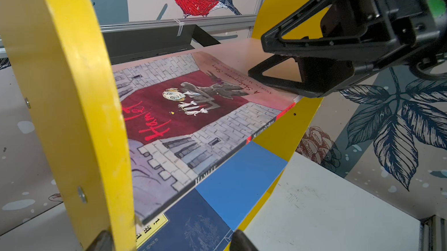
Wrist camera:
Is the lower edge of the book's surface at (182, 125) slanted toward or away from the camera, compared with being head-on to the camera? Toward.
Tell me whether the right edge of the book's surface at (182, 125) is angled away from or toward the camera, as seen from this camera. Away.
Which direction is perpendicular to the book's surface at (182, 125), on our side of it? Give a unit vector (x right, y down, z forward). [0.30, -0.77, -0.56]
